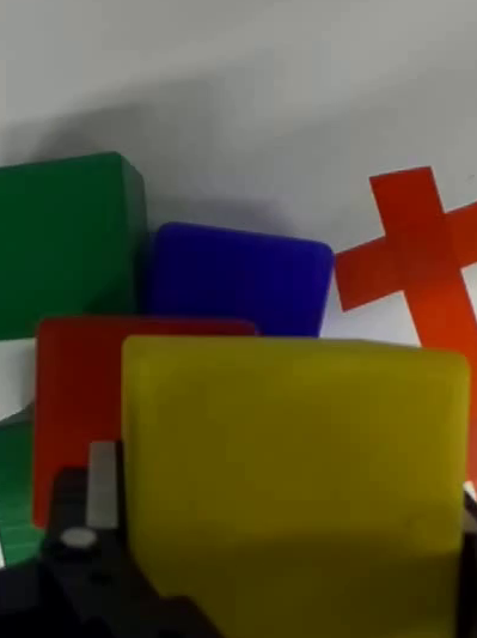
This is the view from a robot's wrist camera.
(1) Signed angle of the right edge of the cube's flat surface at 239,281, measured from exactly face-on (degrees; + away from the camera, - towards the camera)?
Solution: 0
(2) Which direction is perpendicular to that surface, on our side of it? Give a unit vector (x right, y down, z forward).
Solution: x=0.00, y=0.02, z=-1.00
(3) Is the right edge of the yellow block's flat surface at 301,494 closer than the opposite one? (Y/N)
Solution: N
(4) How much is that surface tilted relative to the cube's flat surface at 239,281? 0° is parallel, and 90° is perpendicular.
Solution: 9°
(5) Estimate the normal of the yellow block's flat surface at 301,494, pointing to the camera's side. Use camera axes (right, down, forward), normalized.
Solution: x=0.15, y=0.01, z=-0.99
